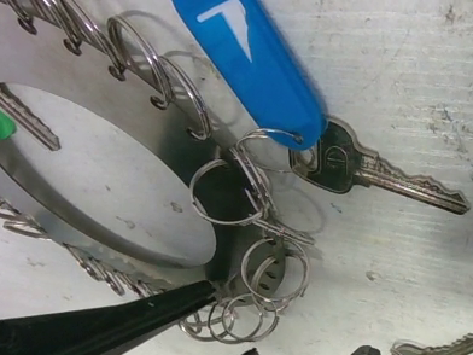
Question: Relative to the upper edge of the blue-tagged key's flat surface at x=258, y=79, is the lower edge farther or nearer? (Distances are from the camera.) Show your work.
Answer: Normal (right, down, forward): [-0.56, 0.58, -0.59]
Result: farther

